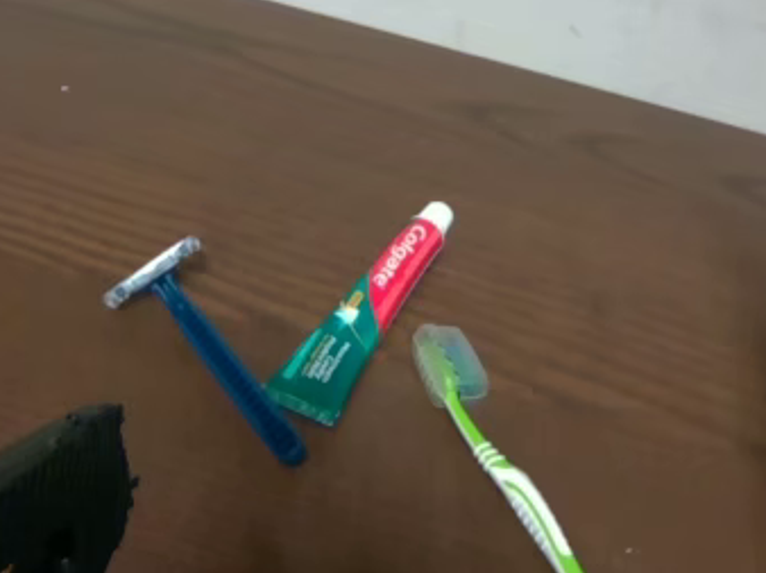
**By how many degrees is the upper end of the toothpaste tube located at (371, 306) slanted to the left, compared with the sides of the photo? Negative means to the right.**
-37

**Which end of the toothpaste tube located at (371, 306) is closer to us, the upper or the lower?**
lower

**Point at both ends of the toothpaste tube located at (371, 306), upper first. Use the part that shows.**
(446, 205) and (292, 413)

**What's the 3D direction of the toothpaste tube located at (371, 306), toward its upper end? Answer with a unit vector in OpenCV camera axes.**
[0.47, -0.63, 0.62]

